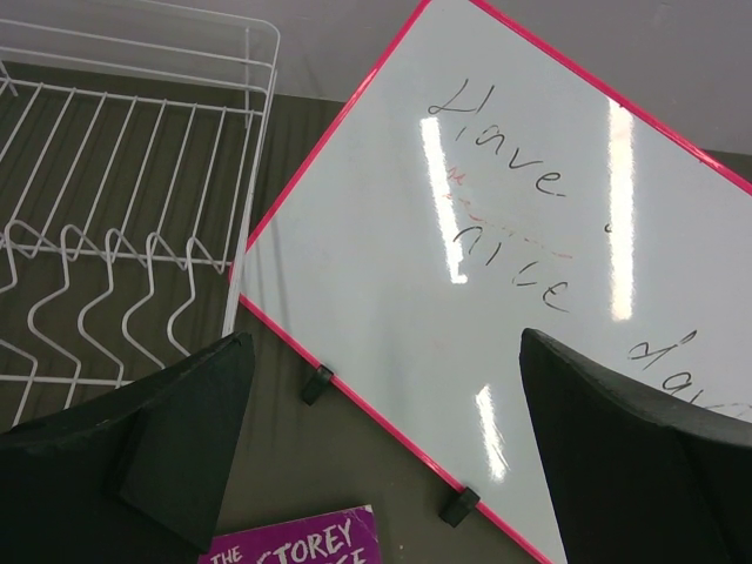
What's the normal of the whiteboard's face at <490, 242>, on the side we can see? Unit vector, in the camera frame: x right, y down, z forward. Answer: [-0.21, 0.03, -0.98]
